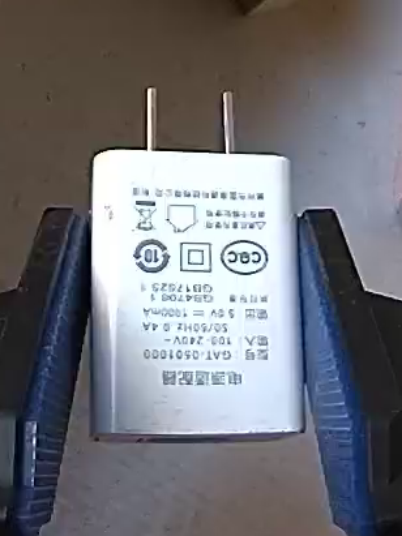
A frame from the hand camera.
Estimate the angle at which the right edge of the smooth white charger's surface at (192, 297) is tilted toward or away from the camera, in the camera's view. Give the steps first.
Normal (right, down, forward): (0.06, -0.16, -0.98)
Result: Away from the camera by 3°.
